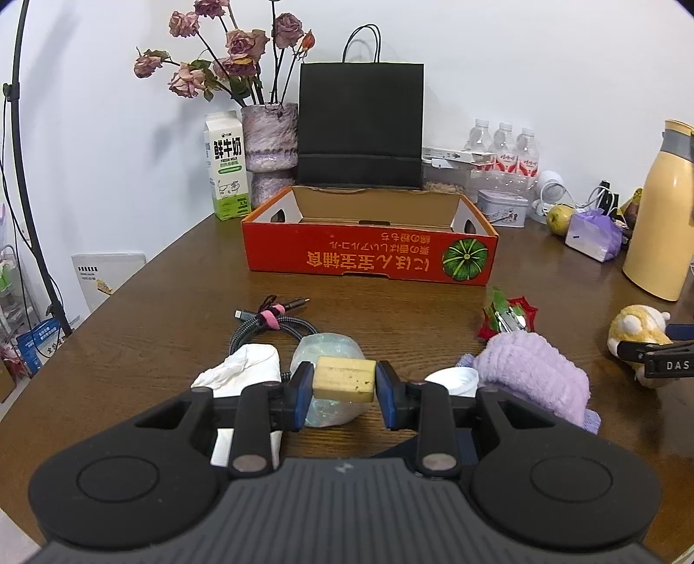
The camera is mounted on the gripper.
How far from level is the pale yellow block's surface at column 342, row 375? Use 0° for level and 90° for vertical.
7 degrees.
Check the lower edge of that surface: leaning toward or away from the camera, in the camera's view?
Toward.
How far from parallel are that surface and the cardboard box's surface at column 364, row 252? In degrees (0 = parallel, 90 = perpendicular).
86 degrees.
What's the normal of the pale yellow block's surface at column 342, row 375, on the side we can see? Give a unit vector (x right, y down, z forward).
(0.03, -0.81, -0.58)
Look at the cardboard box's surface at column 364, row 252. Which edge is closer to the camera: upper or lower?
Upper.
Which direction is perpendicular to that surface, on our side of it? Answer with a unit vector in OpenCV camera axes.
(-0.12, 0.51, -0.85)
